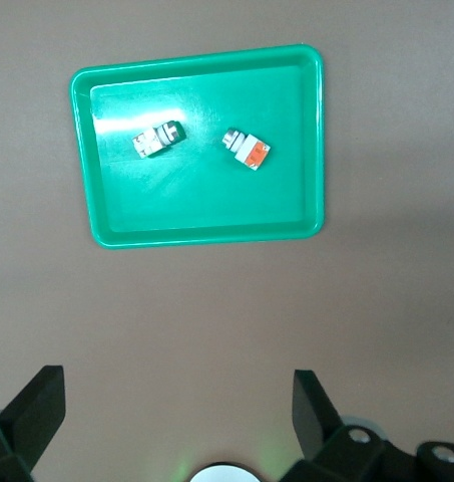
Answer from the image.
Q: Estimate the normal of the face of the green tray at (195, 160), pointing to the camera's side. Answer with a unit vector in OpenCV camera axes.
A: (-0.02, 0.26, -0.96)
